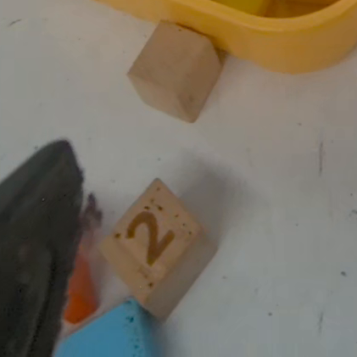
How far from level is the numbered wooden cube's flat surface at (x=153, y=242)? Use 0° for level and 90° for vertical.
1 degree.
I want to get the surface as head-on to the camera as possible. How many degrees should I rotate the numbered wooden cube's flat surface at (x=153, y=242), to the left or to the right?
Turn it 18 degrees right.
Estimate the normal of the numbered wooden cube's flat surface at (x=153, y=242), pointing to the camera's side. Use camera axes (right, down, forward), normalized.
[-0.26, -0.35, -0.90]
